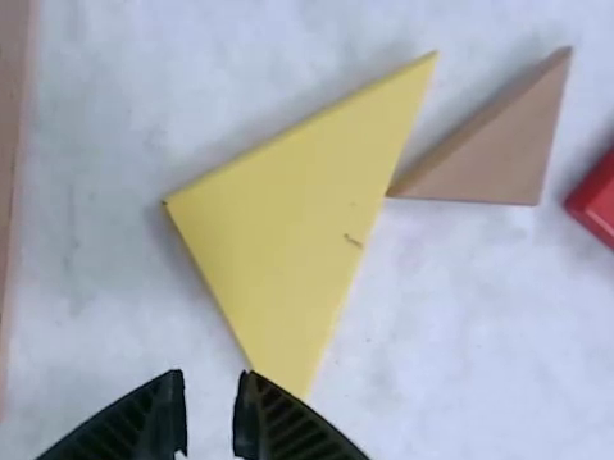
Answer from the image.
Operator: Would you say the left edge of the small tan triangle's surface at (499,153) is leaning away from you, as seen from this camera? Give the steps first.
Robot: Normal (right, down, forward): (0.16, 0.16, -0.97)
Result: No.
